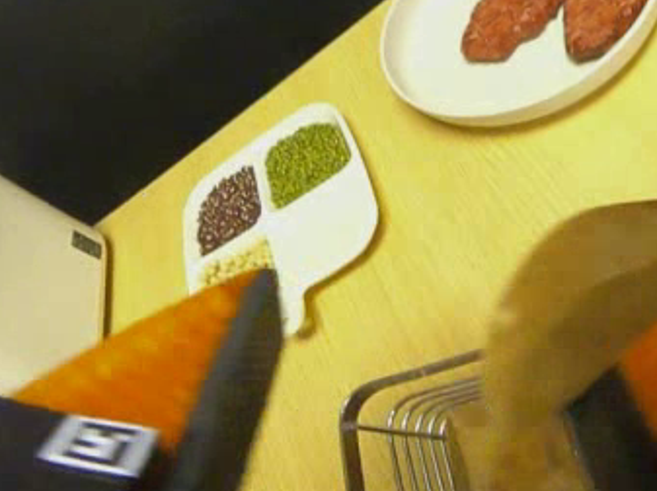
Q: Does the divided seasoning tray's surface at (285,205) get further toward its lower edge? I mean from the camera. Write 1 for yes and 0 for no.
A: 0
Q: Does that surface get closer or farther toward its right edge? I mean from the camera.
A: closer
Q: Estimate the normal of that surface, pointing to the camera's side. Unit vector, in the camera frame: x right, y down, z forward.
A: x=-0.61, y=-0.38, z=-0.69
